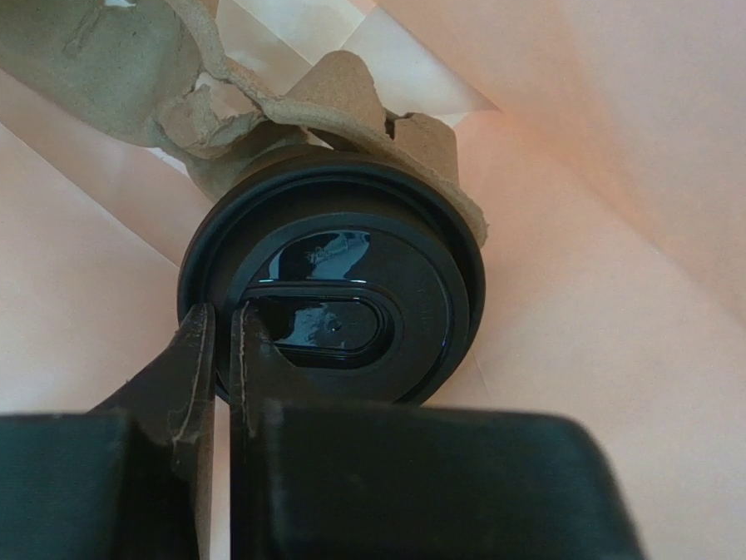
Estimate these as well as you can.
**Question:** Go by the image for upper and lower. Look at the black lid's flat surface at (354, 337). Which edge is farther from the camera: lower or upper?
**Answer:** The lower edge

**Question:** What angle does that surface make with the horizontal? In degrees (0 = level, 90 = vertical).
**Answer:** 44°

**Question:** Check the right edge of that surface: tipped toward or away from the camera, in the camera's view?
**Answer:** Away from the camera

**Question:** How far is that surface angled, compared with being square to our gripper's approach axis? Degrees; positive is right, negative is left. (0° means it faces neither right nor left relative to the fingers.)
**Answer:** -4

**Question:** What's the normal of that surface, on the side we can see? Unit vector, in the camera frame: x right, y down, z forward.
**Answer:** x=0.19, y=0.32, z=-0.93

